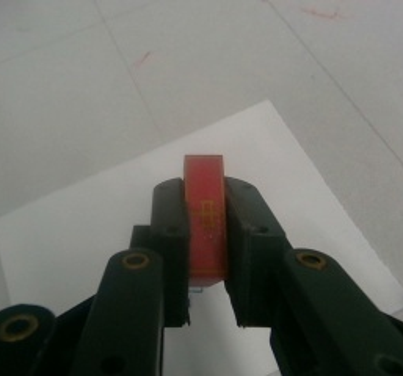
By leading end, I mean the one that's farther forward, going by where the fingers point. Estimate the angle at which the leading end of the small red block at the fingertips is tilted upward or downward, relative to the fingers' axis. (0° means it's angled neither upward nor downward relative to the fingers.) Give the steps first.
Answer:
Ends: upper (207, 155); lower (207, 286)
Axis, lower to upper (right, down, forward): x=0.00, y=-0.91, z=0.41
Fingers: x=-0.09, y=-0.31, z=0.95
Result: 48° up
